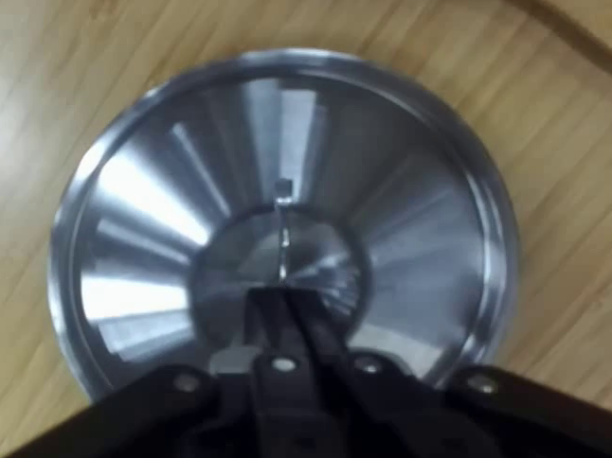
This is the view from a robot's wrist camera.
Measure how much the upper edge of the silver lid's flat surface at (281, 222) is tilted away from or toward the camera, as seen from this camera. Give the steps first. Normal (right, down, forward): [0.10, 0.14, -0.99]
Result: 7° toward the camera.
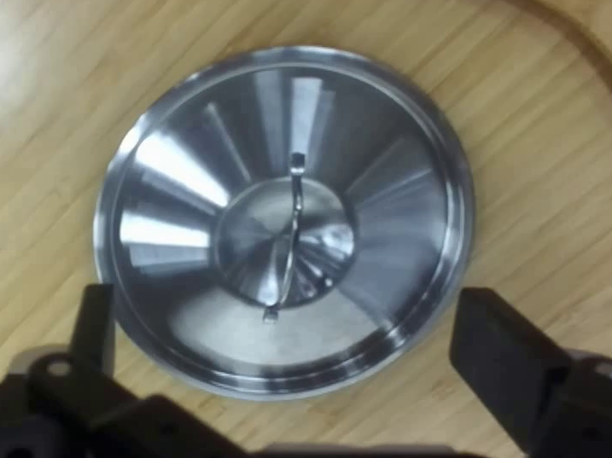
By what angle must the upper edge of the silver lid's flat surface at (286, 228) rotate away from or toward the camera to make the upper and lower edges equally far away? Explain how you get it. Normal (right, down, forward): [0.21, 0.38, -0.90]
Result: Turn it 23° away from the camera.
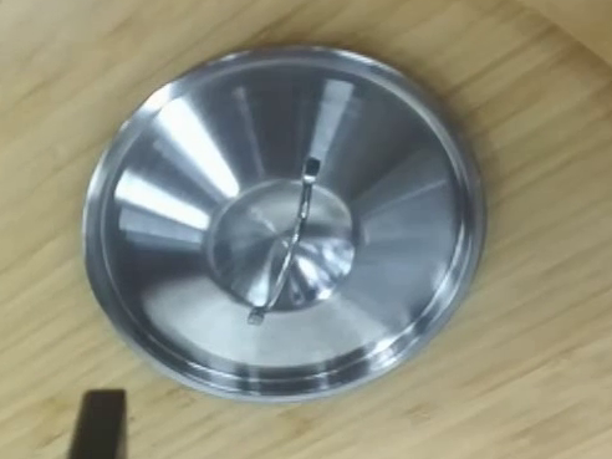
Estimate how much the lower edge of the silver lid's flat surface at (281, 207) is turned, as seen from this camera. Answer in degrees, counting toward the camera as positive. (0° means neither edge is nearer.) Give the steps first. Normal (right, down, forward): [0.09, 0.49, -0.87]
Result: -28
